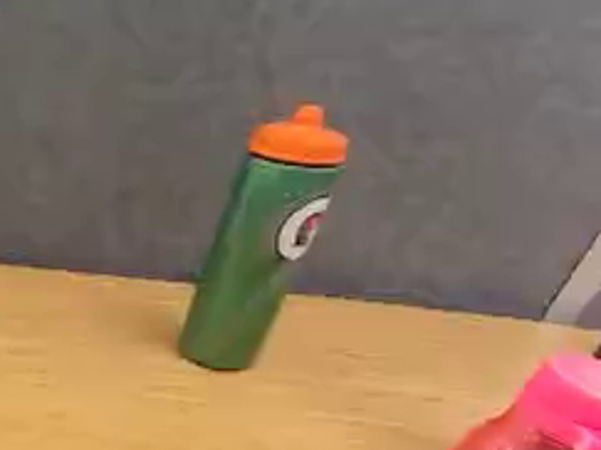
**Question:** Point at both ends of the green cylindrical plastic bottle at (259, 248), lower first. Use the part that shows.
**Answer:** (211, 367) and (314, 106)

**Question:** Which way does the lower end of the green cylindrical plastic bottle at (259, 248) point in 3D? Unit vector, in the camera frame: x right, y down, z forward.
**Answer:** [-0.29, 0.93, 0.25]

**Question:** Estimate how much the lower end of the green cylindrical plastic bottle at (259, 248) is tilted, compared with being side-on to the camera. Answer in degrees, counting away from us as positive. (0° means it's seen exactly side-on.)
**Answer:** 17

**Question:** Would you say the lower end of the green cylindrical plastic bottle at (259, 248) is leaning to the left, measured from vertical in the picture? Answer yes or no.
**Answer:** yes

